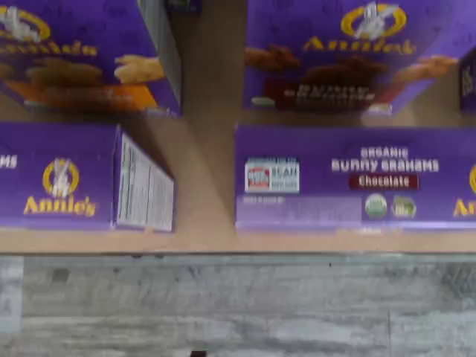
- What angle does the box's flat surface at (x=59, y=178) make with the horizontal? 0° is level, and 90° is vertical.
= 1°.
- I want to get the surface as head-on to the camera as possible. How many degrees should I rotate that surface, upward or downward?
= Turn it 10° downward.
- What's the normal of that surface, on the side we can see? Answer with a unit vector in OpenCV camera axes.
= (0.02, -0.16, -0.99)
